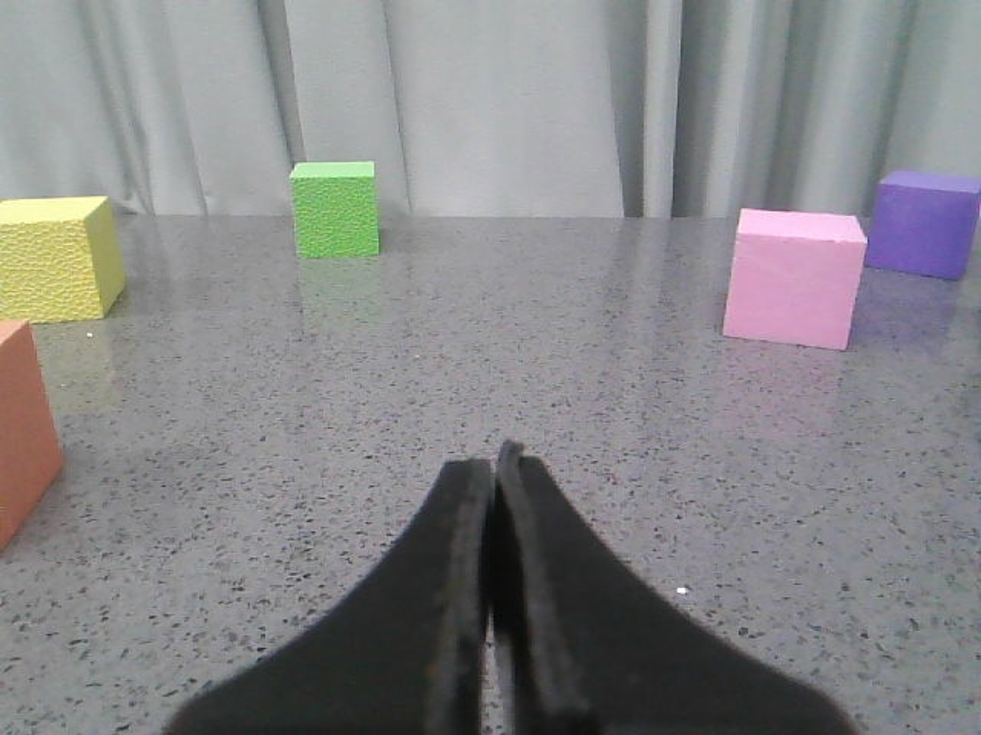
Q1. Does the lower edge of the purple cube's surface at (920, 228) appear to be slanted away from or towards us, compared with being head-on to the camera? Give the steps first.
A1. Normal (right, down, forward): (-0.60, 0.34, -0.72)
Result: away

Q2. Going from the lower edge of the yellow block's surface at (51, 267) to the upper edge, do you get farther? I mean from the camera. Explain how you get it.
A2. Normal (right, down, forward): (0.27, 0.43, -0.86)
Result: no

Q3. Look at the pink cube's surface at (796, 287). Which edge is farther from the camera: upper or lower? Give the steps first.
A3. Normal (right, down, forward): (-0.34, 0.40, -0.85)
Result: lower

